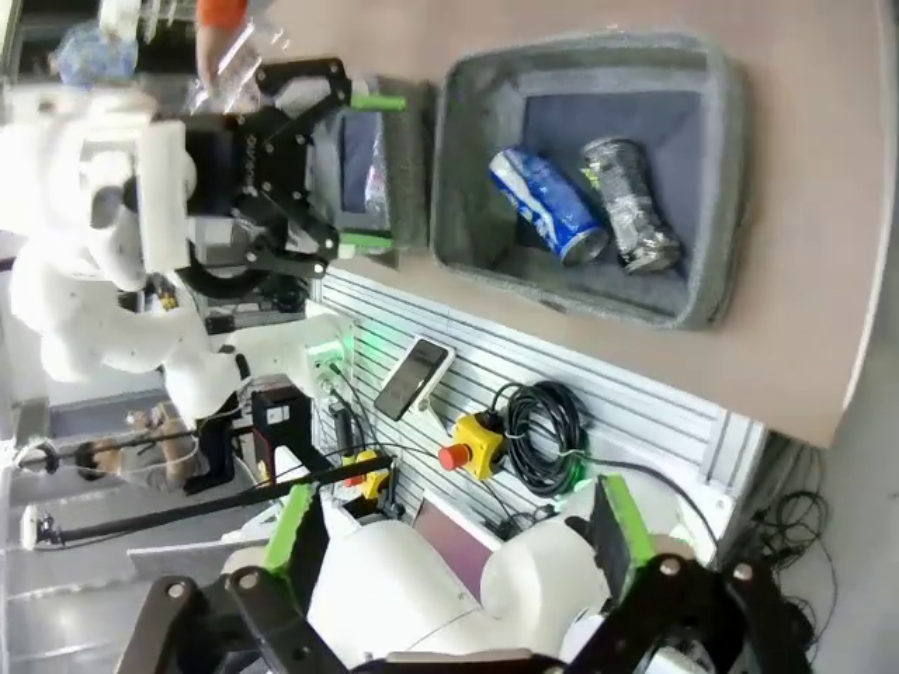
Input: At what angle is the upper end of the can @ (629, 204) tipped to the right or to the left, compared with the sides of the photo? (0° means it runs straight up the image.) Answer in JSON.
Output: {"direction": "left", "degrees": 20}
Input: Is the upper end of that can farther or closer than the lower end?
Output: Farther
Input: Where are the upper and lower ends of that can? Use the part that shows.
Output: (603, 137) and (653, 273)
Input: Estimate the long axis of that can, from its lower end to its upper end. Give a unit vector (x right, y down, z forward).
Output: [-0.26, -0.96, 0.13]
